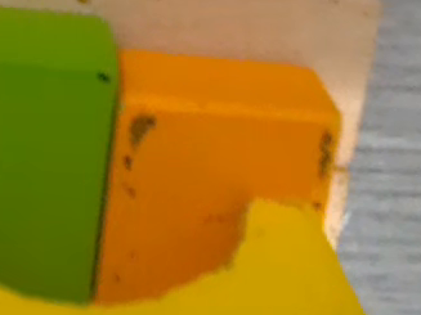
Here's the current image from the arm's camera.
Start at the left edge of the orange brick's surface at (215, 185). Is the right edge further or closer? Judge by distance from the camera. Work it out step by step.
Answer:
Normal (right, down, forward): (0.19, 0.50, -0.85)
Result: Further
